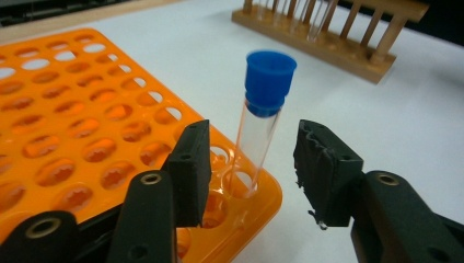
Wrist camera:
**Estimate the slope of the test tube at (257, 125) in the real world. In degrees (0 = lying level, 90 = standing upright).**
89°

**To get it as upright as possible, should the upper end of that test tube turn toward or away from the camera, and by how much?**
Turn it toward the camera by 1°

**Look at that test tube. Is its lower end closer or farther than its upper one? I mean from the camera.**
Farther

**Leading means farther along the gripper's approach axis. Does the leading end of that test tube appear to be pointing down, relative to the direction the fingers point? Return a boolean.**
True

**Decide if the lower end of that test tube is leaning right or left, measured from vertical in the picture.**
Left

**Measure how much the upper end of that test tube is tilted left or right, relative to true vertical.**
Right by 1°

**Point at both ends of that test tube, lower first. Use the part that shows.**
(239, 197) and (275, 51)

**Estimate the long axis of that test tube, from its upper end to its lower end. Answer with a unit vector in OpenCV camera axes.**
(-0.10, 0.69, 0.71)

